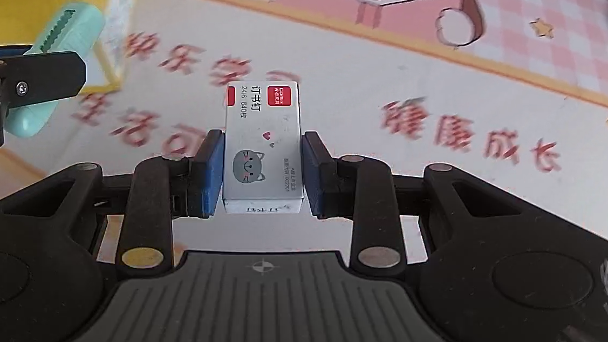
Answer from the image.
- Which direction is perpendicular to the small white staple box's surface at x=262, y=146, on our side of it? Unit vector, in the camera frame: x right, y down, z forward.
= x=0.03, y=-0.39, z=-0.92
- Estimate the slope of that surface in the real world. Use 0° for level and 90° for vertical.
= 3 degrees
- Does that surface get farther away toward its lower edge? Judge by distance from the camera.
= nope
